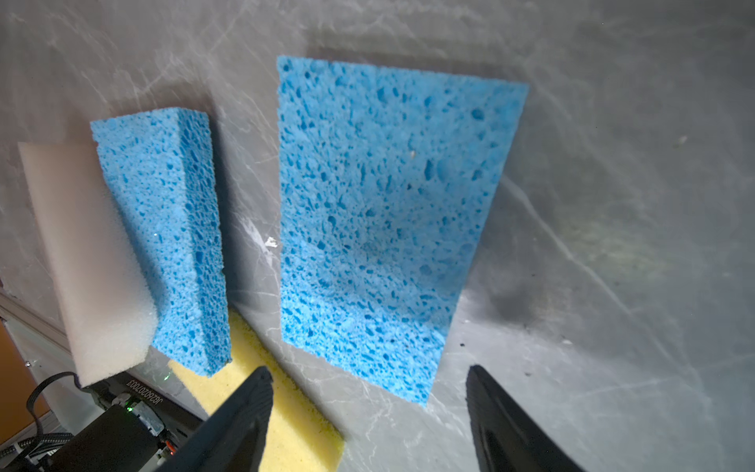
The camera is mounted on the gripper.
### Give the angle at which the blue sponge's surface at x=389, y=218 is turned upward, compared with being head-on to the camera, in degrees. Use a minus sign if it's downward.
-19

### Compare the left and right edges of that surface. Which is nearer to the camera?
right

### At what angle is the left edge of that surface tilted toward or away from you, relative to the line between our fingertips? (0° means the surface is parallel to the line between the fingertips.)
21 degrees away

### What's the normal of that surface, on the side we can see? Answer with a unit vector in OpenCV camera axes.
x=-0.32, y=0.37, z=-0.87

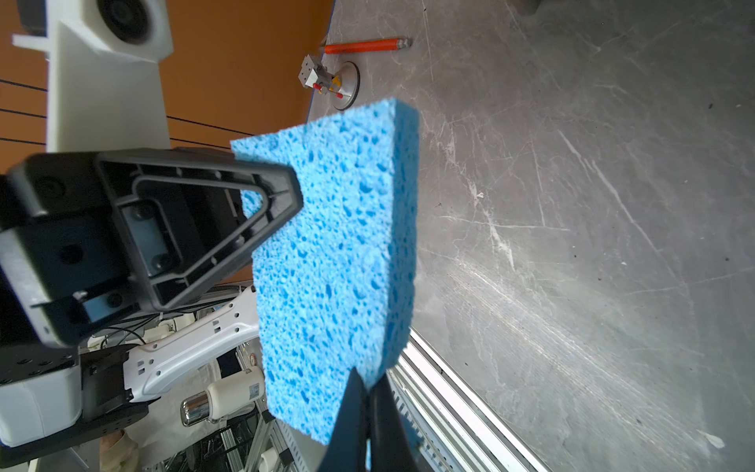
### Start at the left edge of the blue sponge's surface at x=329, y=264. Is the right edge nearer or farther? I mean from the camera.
nearer

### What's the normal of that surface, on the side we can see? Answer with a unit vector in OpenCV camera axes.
x=-0.49, y=0.11, z=-0.87

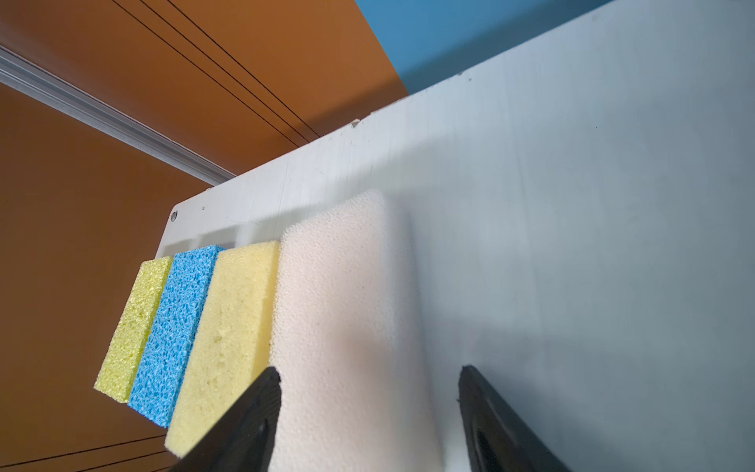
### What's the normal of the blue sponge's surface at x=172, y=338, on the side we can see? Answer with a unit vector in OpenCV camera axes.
x=-0.52, y=-0.31, z=-0.79

